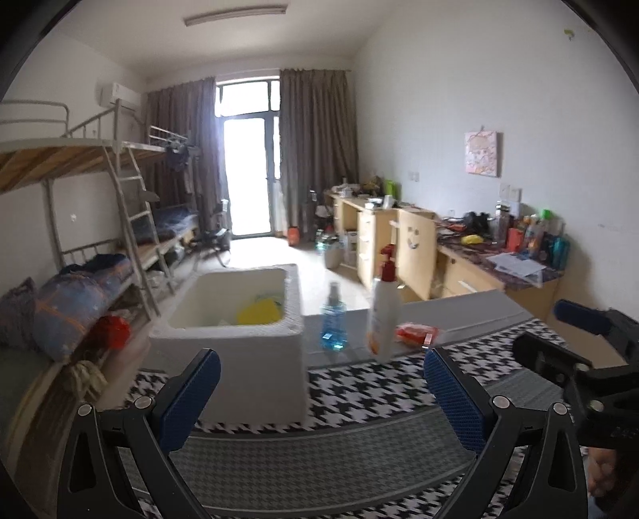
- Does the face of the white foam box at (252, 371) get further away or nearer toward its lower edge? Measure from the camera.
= further away
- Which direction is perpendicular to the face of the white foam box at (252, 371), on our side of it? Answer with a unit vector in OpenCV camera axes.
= (0.12, 0.36, -0.92)
